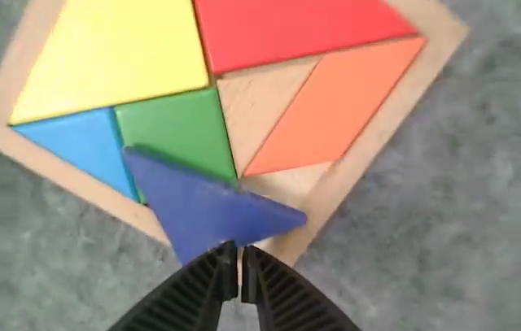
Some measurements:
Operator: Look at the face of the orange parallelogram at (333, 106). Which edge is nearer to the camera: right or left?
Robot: The left edge.
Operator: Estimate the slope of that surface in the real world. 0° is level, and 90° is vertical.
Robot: 2°.
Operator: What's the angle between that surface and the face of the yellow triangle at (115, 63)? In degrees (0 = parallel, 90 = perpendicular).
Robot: 3°.
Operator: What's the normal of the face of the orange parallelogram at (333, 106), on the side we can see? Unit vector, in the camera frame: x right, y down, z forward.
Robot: x=0.07, y=0.25, z=-0.97
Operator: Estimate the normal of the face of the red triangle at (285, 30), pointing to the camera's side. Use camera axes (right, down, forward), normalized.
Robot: x=0.06, y=0.19, z=-0.98
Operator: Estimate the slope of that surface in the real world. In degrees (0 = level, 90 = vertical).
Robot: 1°.
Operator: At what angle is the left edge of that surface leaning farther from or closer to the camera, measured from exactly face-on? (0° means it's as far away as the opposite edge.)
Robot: 7° closer to the camera.
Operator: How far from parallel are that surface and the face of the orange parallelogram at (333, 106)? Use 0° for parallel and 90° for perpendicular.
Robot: 3°.
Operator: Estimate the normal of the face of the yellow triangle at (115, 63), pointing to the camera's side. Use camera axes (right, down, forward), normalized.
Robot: x=0.02, y=0.23, z=-0.97
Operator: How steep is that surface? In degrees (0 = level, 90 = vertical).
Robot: 2°.
